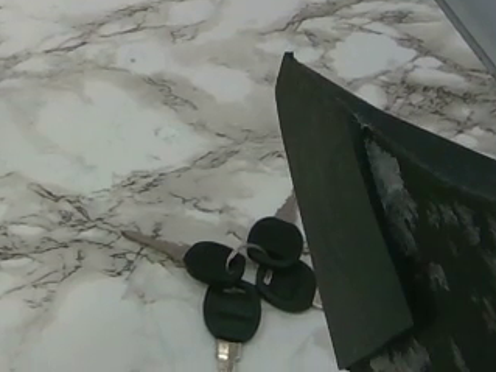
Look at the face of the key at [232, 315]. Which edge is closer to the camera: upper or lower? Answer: lower
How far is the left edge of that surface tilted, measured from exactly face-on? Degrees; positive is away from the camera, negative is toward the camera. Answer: 2
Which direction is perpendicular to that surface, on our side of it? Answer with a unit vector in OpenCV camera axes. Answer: (-0.02, -0.46, -0.89)
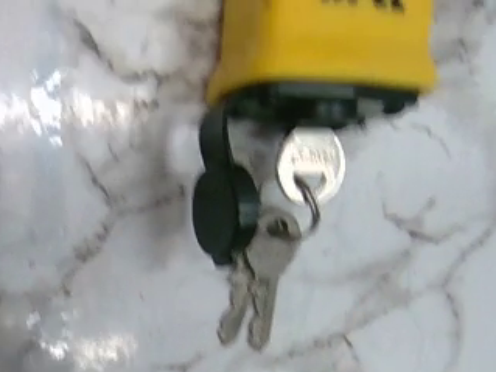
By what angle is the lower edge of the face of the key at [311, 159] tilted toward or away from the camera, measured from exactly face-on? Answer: 0 degrees
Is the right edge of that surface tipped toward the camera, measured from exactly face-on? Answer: no
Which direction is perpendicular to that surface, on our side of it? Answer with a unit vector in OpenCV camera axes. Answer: (0.50, 0.03, -0.87)
